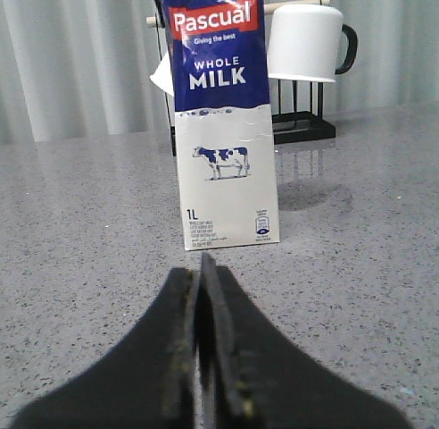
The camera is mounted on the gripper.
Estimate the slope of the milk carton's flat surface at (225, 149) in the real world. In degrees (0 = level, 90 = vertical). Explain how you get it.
Normal (right, down, forward): [0.07, 0.46, -0.89]
Up: [-0.08, -0.91, -0.40]
Result: 86°
